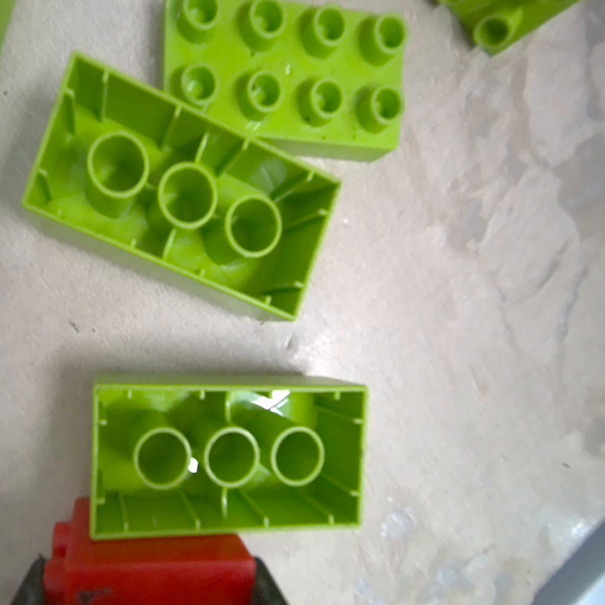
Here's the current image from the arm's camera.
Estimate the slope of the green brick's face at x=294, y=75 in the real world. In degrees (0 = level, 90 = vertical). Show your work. Normal (right, down, forward): (0.48, -0.06, -0.88)
Up: (0.49, -0.04, -0.87)
Result: 2°
